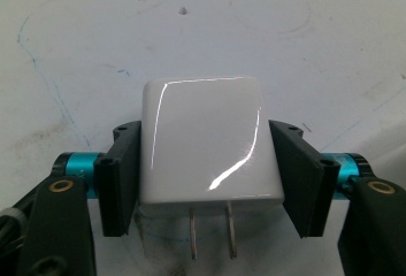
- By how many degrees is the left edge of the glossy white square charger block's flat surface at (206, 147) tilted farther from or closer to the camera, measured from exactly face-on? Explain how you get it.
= Normal (right, down, forward): (0.08, -0.37, -0.93)
Result: closer to the camera by 6°
